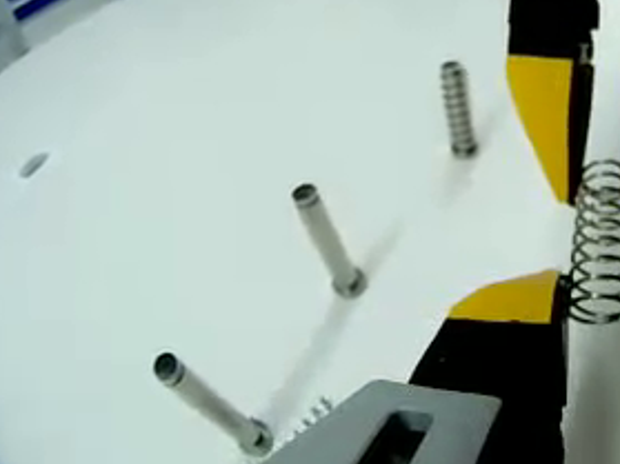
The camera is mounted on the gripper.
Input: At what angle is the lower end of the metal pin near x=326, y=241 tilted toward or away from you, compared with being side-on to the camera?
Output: 44° away
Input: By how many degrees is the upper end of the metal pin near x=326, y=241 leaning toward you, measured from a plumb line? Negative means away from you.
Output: 1
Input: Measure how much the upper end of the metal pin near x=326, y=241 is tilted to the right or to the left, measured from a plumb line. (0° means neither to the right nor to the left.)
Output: 0°
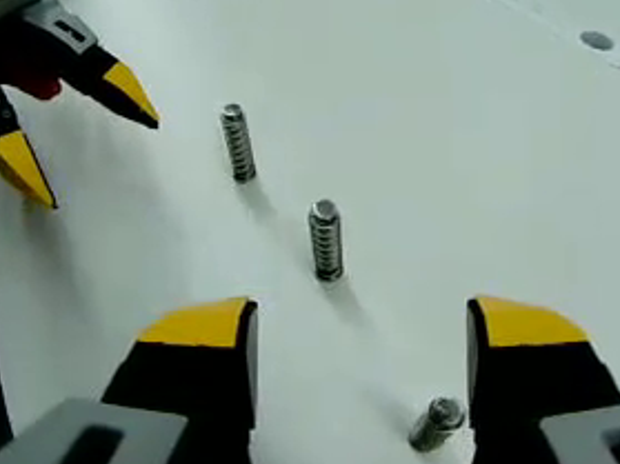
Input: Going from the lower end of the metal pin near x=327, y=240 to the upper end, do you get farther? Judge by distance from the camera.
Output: no
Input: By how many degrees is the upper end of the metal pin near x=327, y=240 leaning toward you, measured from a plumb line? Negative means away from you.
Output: 0
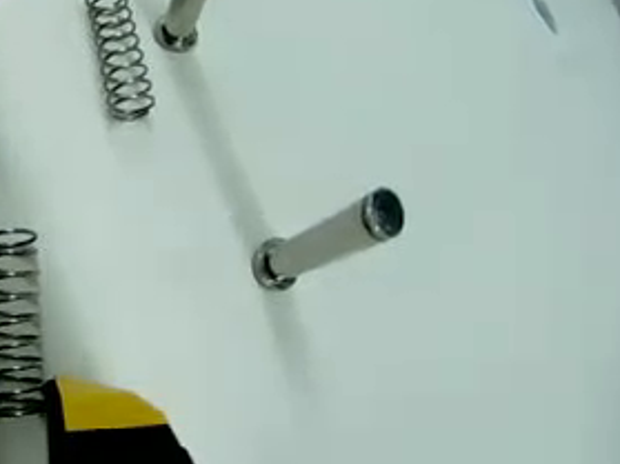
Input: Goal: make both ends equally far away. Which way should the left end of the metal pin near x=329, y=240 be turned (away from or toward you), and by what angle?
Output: turn it 56° toward me
